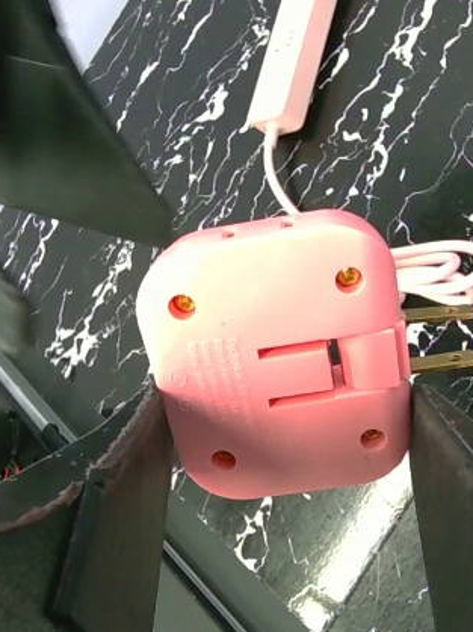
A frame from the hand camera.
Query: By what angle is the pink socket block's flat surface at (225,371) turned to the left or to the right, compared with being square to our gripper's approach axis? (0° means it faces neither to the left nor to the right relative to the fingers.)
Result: To the right by 1°.
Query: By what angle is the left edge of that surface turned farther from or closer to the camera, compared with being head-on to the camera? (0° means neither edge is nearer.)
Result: Farther from the camera by 6°.
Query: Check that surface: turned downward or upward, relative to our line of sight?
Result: Downward.
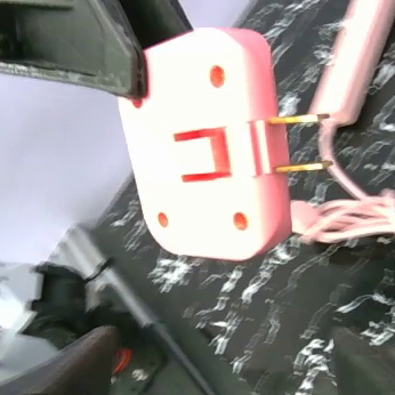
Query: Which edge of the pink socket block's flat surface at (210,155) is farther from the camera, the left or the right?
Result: The left edge.
